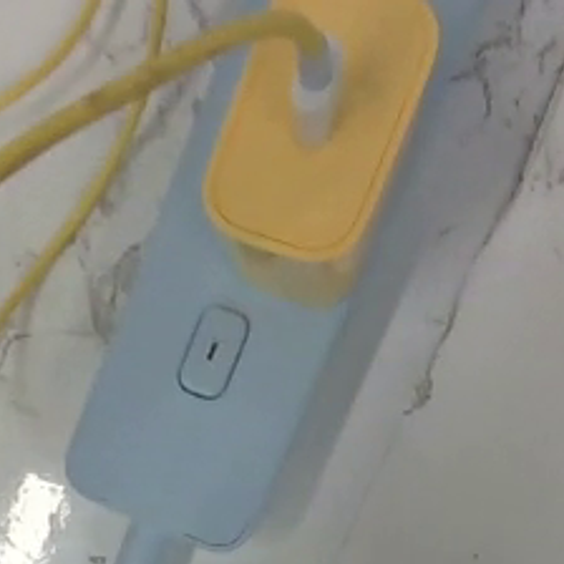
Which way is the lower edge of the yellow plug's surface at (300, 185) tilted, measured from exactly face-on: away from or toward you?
Toward.
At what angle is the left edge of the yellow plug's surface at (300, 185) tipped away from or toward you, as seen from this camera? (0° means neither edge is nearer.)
Toward by 3°.
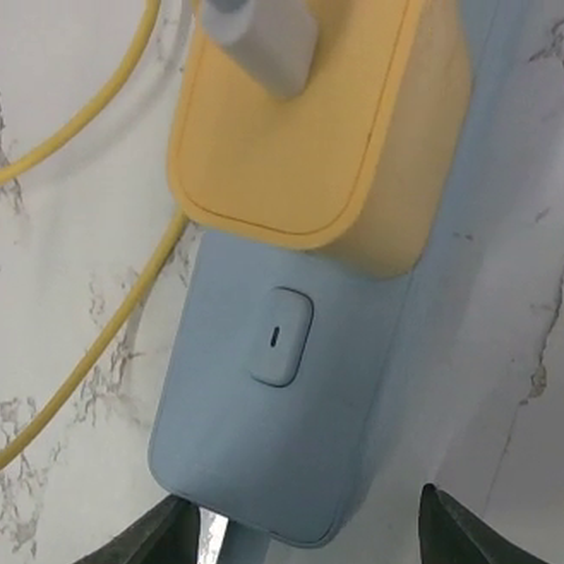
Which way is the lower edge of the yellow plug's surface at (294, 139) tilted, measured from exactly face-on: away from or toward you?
Toward.
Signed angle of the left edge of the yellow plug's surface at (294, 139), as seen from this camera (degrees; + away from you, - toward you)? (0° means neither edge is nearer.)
18
